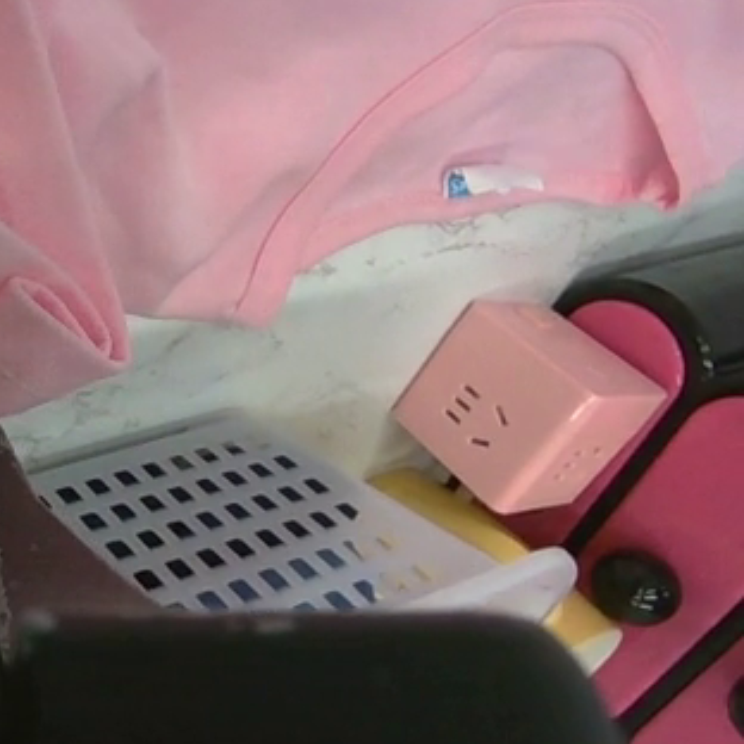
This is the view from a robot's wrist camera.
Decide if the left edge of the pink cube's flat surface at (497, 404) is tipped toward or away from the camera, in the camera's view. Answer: Away from the camera
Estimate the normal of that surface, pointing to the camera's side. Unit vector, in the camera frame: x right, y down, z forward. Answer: (-0.58, -0.01, -0.81)
